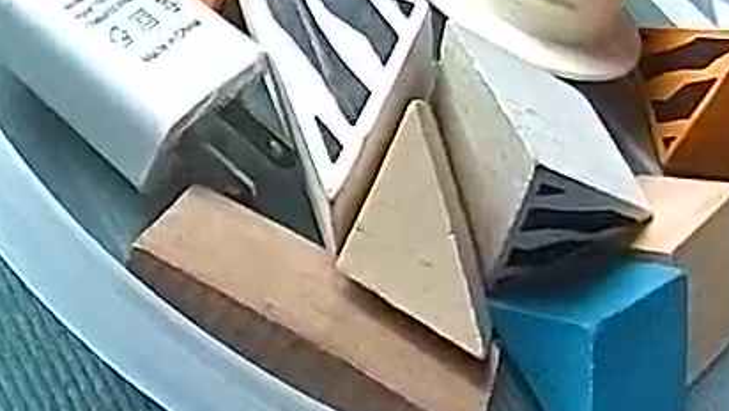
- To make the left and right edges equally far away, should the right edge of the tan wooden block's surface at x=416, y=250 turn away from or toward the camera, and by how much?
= Turn it away from the camera by 12 degrees.
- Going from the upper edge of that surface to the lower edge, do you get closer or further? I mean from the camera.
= Further.
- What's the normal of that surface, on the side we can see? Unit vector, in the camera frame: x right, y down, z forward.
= (-0.25, 0.12, -0.96)
